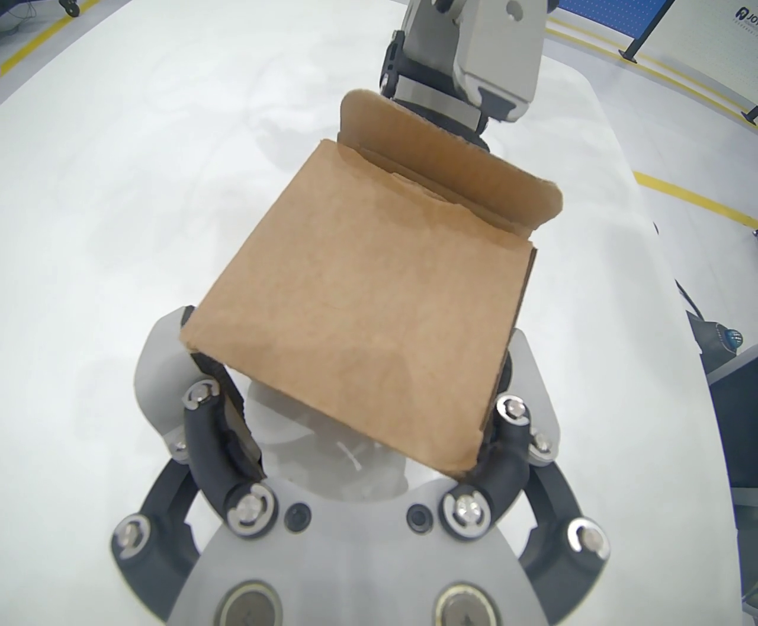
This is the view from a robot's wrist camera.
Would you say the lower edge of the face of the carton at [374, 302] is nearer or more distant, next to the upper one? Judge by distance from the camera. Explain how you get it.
Normal (right, down, forward): x=0.24, y=-0.39, z=-0.89
Result: nearer
